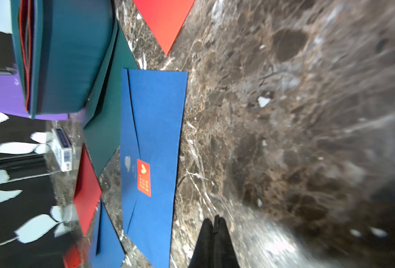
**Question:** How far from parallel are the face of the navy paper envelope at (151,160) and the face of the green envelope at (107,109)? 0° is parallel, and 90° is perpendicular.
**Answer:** 0°.

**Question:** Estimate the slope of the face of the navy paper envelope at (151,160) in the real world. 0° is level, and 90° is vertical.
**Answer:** 0°.

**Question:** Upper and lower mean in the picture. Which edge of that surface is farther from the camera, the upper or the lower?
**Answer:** The lower edge.

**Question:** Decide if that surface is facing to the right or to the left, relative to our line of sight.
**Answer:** To the left.

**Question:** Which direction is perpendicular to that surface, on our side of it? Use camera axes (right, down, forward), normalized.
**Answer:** x=-0.65, y=0.09, z=-0.76

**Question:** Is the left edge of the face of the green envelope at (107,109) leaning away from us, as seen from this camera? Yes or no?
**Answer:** Yes.

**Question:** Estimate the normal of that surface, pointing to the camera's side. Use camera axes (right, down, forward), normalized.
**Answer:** x=-0.65, y=0.10, z=-0.75

